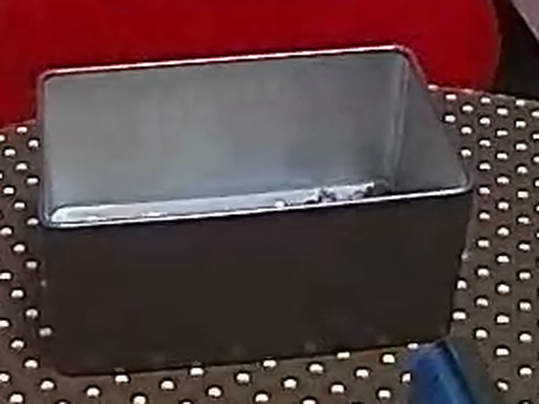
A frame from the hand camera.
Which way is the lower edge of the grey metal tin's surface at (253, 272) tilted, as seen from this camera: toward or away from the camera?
Away
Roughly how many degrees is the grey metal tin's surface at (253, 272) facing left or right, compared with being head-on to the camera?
12 deg right
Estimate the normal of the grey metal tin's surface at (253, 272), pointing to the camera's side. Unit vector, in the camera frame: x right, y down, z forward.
x=0.17, y=0.61, z=-0.77
